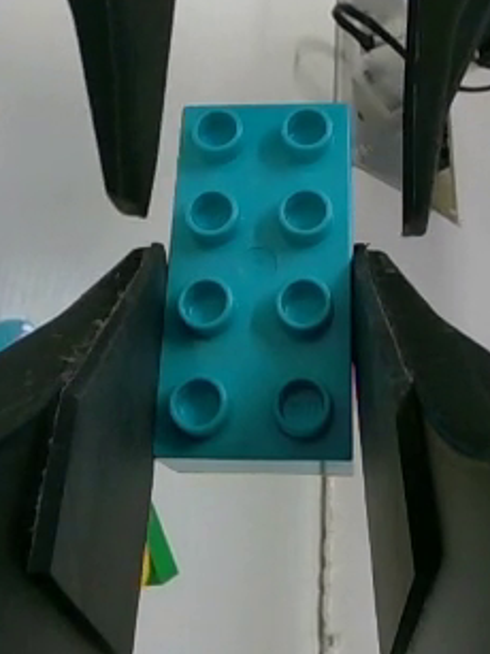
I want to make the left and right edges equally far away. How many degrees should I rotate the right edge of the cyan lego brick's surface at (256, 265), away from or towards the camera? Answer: Turn it 4° away from the camera.
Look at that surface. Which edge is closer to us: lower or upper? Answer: Lower.
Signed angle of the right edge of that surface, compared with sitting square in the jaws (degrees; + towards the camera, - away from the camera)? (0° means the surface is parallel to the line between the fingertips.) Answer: 1
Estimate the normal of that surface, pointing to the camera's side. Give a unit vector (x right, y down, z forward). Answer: x=-0.08, y=-0.34, z=-0.94
